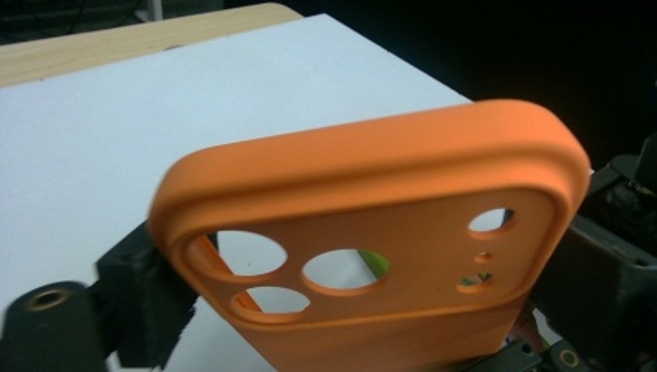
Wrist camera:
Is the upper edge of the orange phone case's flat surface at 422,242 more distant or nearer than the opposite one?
Nearer
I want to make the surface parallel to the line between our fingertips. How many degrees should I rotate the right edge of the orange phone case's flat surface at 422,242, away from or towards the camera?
0°
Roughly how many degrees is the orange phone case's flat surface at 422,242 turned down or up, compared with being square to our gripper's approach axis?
26° down
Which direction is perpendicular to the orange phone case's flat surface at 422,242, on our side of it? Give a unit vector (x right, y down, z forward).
(0.01, 0.69, -0.72)
